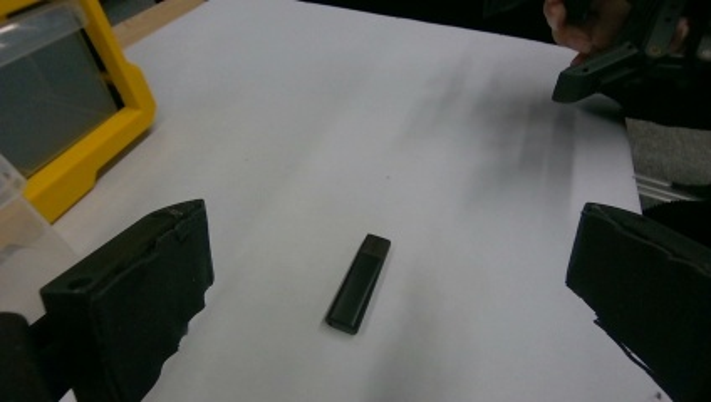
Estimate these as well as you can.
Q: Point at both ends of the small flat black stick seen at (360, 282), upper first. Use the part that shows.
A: (379, 236) and (339, 330)
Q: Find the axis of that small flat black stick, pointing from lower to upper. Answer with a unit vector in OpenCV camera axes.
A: (0.36, -0.70, 0.62)
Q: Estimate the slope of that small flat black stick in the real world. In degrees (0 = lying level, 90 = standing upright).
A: 0 degrees
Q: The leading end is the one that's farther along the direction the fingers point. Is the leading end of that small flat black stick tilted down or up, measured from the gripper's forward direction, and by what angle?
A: Up by 31 degrees
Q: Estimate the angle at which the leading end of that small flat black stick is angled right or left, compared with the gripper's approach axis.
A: Right by 24 degrees
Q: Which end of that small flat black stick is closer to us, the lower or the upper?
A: Lower
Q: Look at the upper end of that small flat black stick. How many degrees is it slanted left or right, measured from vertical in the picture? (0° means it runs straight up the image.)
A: Right by 23 degrees
